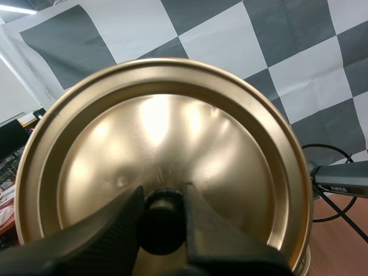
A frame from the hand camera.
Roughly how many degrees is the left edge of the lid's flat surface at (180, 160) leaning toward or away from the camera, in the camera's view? 1° toward.
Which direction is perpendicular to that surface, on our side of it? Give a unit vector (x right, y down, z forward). (0.04, -0.04, -1.00)
